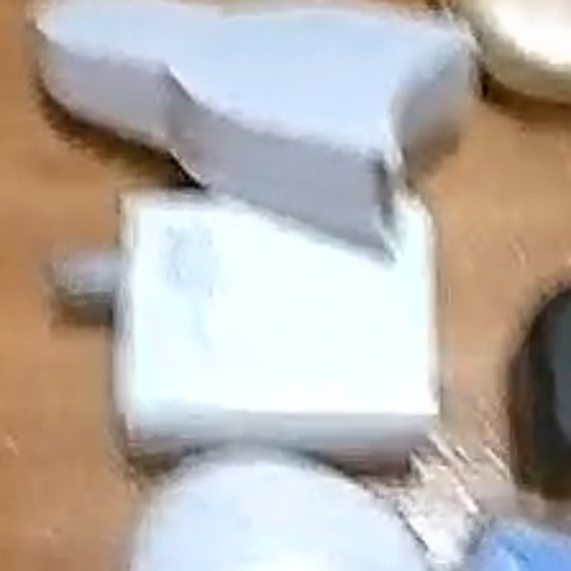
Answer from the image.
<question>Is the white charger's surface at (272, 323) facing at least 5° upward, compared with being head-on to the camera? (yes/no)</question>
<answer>Yes.</answer>
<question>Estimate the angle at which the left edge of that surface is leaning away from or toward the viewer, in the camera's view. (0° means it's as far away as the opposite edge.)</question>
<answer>0°.</answer>
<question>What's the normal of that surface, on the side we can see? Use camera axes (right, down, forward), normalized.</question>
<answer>x=0.01, y=-0.33, z=-0.94</answer>
